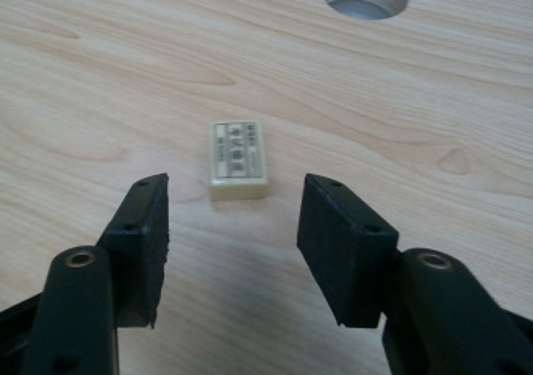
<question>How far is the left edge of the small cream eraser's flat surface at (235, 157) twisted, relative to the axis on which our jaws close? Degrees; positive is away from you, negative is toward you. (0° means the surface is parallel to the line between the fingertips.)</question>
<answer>4</answer>
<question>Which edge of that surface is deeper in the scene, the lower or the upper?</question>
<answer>Upper</answer>
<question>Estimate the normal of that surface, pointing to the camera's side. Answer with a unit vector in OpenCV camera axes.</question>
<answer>[0.10, -0.48, -0.87]</answer>
